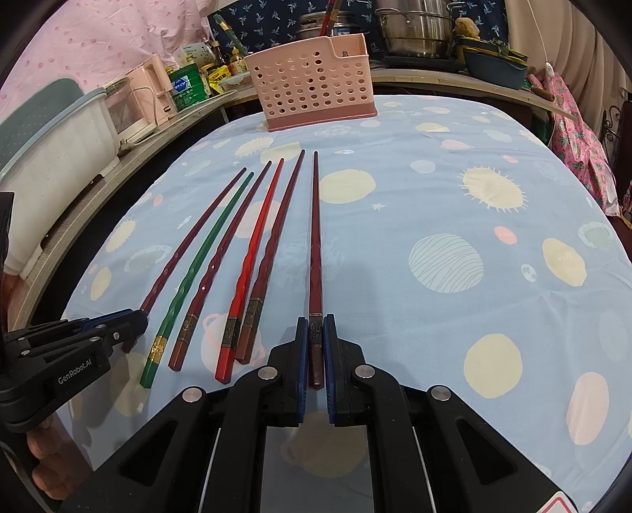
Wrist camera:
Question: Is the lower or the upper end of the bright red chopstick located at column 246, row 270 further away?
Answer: The upper end

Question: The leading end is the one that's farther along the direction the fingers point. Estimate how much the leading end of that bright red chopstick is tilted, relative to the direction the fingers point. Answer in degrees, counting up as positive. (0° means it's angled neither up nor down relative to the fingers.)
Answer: 36

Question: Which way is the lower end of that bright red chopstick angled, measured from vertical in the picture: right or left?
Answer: Left

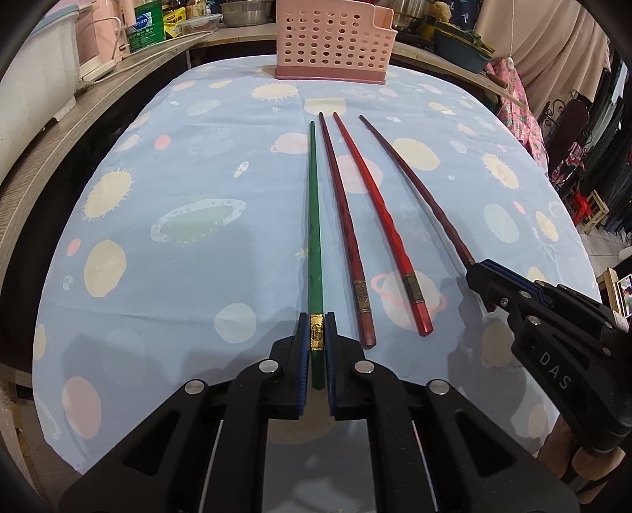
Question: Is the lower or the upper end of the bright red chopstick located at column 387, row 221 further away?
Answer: The upper end

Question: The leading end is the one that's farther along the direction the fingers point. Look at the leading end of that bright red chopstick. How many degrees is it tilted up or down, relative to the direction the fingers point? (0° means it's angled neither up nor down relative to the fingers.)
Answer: Up by 47°

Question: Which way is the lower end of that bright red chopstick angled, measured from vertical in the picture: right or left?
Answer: Right

